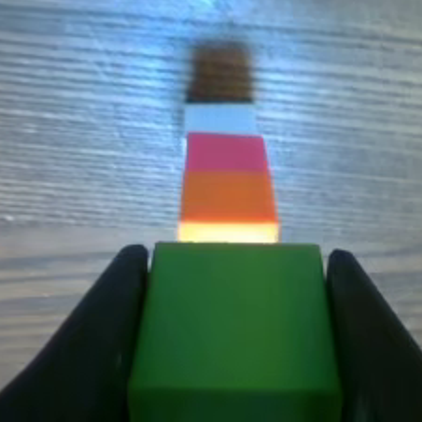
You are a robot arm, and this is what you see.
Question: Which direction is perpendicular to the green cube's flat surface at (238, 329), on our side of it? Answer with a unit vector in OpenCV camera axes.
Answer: (0.02, -0.76, -0.65)

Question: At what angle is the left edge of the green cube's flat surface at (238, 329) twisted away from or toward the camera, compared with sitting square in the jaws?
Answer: 1° toward.

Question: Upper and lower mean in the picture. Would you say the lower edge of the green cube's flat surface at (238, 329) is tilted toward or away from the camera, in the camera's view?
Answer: Toward.

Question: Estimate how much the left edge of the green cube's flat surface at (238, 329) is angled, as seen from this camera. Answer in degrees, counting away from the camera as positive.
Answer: -3

